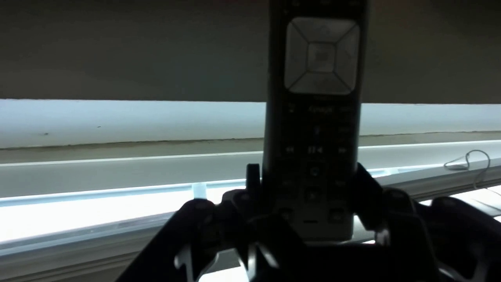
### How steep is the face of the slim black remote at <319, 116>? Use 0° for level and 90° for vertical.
49 degrees

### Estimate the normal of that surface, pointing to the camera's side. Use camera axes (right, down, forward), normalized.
[0.01, 0.13, -0.99]

